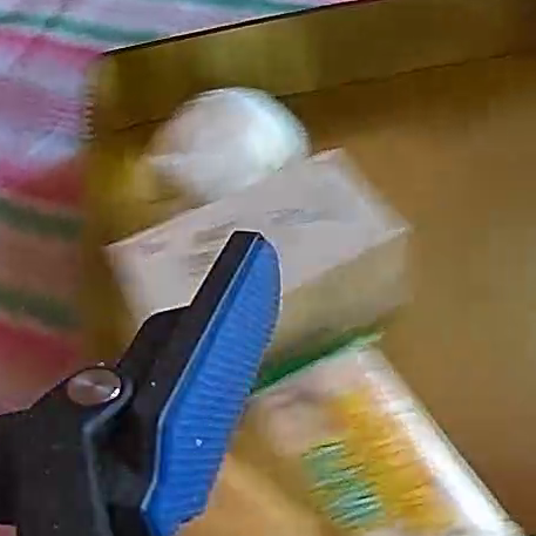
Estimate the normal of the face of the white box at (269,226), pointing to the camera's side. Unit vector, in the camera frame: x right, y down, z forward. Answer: [-0.14, -0.56, -0.82]
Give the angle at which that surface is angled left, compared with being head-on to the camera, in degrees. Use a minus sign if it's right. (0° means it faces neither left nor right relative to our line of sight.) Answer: 10
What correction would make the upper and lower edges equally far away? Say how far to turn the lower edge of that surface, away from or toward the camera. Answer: Turn it 37° away from the camera
